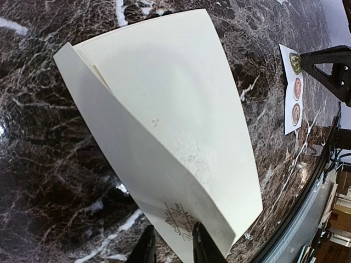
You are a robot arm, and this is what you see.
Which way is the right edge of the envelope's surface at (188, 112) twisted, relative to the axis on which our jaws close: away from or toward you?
away from me

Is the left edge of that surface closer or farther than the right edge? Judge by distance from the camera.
closer

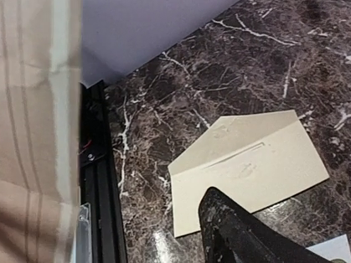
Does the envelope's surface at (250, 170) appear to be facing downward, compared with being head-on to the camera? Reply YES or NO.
NO

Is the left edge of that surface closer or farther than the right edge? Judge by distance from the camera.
farther

